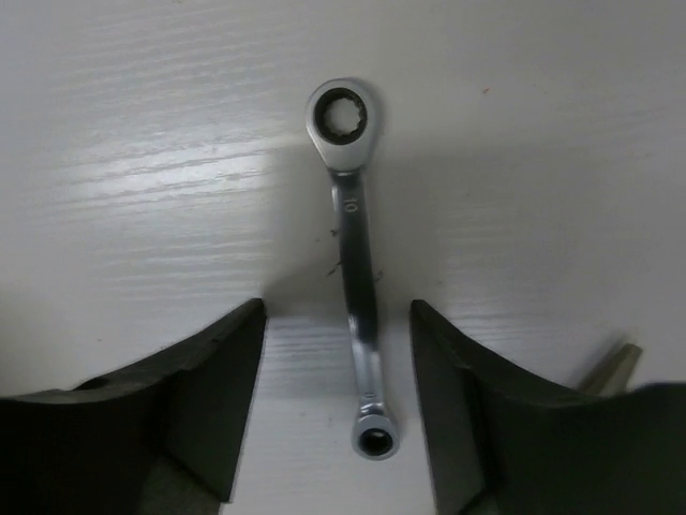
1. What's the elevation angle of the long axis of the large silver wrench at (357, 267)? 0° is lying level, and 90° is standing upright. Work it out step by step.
Ends: upper (337, 79); lower (377, 460)
Axis, lower to upper (right, down, forward): x=-0.11, y=-0.93, z=-0.34
Up: x=-0.06, y=0.32, z=-0.95
Result: 2 degrees
